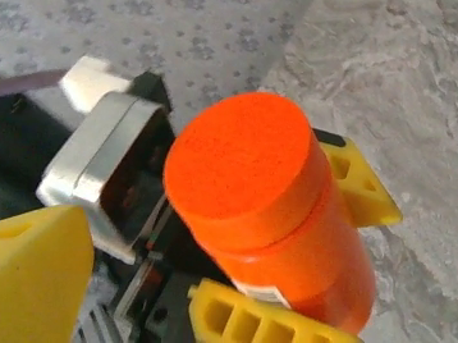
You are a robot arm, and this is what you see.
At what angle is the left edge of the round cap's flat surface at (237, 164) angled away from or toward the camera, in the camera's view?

Away from the camera by 22°

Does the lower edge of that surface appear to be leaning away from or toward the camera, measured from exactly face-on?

Toward the camera

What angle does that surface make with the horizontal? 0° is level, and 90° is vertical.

27°

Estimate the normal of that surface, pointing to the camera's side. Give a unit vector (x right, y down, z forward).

(-0.32, -0.54, -0.78)

